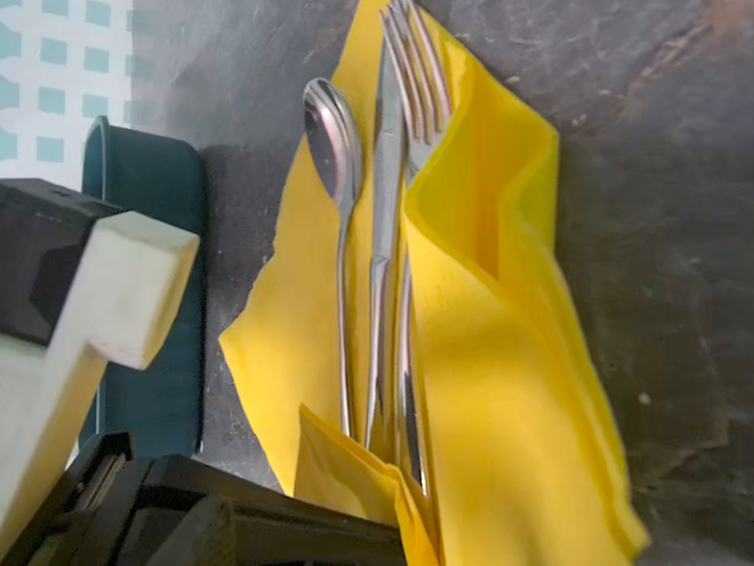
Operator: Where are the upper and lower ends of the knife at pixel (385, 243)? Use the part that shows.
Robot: (392, 41) and (377, 448)
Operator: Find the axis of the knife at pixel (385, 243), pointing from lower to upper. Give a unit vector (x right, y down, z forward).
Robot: [0.04, -1.00, -0.09]
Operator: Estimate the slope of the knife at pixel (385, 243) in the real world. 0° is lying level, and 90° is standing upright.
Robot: 0 deg
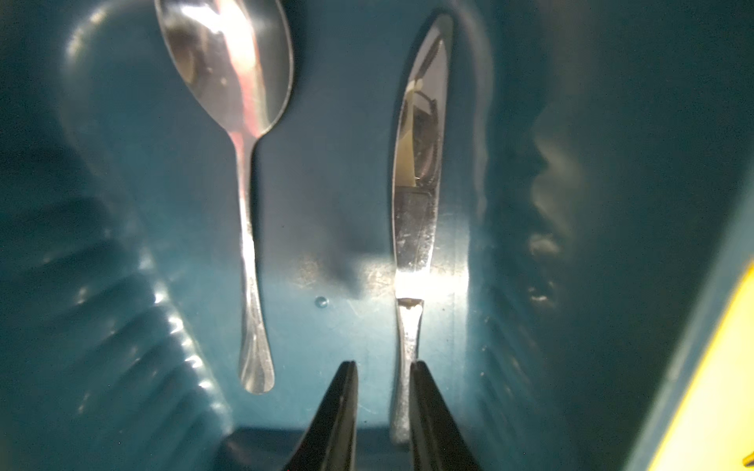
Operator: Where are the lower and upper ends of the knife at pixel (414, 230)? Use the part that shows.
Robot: (401, 444) and (428, 14)
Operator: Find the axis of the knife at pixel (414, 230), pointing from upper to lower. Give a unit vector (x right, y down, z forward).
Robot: [-0.01, 0.91, 0.41]
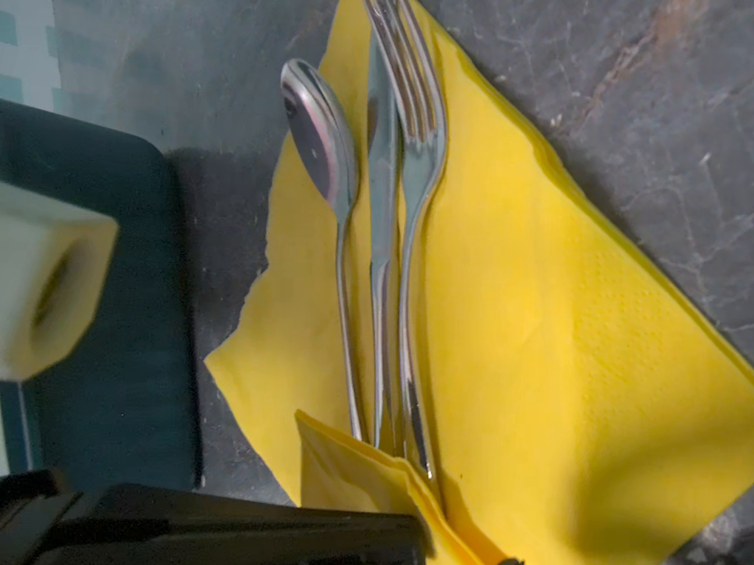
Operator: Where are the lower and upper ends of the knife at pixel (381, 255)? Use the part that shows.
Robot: (380, 446) and (383, 43)
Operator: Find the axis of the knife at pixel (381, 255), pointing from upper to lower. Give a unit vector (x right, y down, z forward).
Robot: [-0.03, 1.00, 0.05]
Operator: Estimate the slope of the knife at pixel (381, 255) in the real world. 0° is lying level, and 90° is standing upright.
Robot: 0 deg
